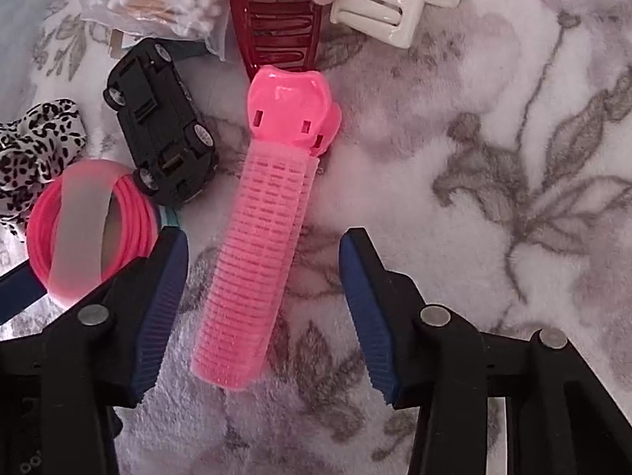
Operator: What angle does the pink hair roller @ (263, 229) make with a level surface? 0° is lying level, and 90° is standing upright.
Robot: 5 degrees
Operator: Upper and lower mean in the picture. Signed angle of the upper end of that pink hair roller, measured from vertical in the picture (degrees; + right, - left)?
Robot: 15
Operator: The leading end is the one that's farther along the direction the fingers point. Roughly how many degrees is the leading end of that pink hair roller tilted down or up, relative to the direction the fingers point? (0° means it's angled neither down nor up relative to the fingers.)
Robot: 66 degrees up
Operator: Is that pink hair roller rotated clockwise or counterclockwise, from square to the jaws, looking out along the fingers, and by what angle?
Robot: 16 degrees clockwise
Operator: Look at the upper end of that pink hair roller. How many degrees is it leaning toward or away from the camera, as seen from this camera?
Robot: 5 degrees toward
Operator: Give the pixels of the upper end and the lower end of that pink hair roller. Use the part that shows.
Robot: (304, 69) and (220, 386)
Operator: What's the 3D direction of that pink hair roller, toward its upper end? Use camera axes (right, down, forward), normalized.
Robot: [0.25, -0.97, -0.07]
